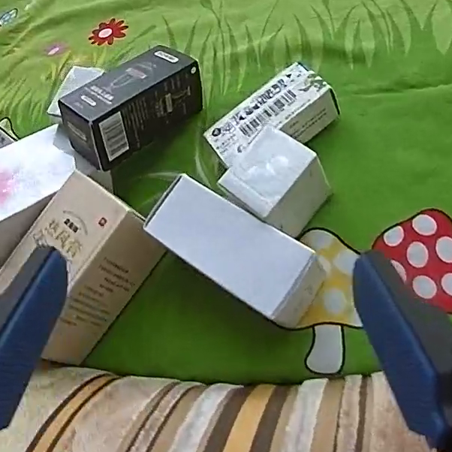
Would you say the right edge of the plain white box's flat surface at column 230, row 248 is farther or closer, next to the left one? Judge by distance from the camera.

closer

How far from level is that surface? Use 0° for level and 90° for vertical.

1 deg

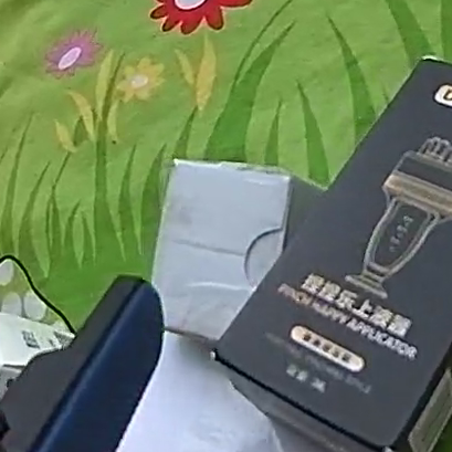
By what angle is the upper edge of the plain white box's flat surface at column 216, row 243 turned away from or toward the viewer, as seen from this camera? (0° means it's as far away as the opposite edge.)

away from the viewer by 7 deg

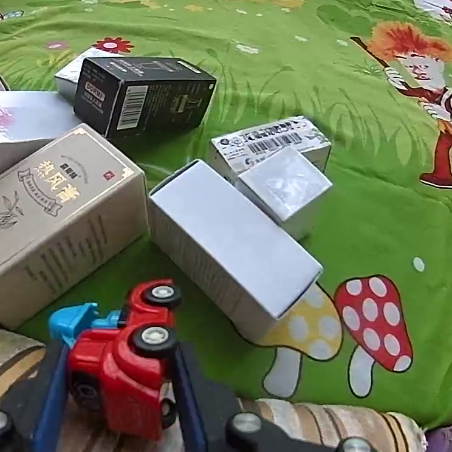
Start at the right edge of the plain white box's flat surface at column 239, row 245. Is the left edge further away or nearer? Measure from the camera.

nearer

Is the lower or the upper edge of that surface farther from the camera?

the upper edge

